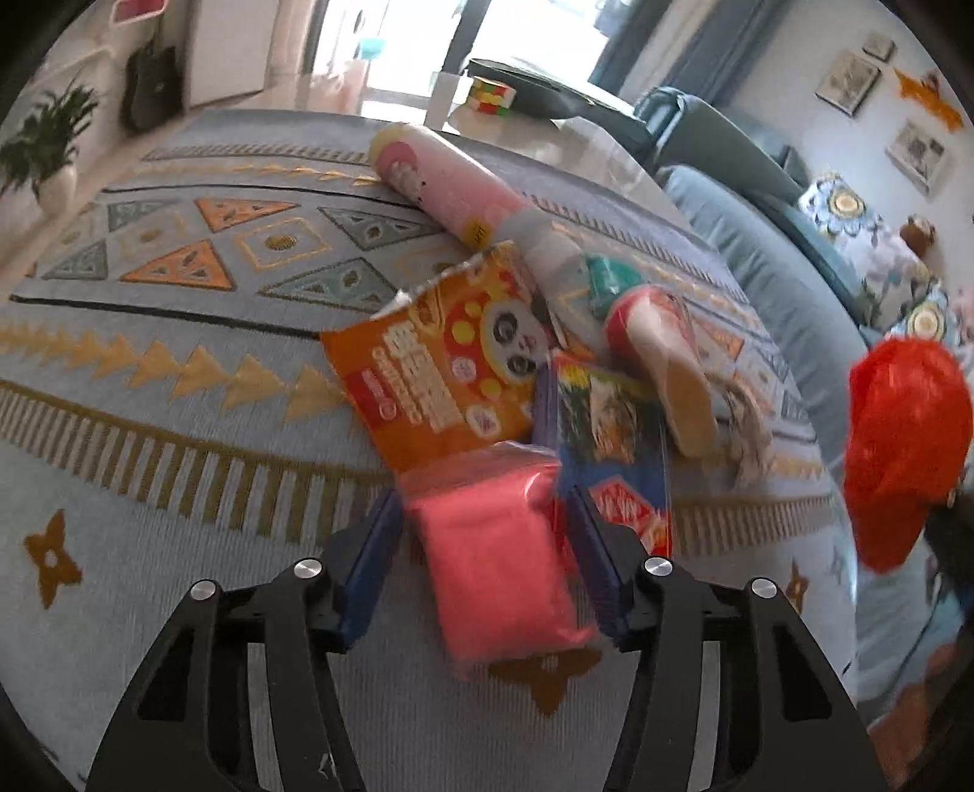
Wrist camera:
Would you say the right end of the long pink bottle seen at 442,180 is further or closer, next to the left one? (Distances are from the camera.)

Closer.

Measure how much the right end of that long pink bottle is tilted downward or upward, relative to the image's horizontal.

Down by 37°.

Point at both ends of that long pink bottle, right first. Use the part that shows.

506,231 and 377,133

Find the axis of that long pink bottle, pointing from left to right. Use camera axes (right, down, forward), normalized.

(0.66, 0.74, -0.15)

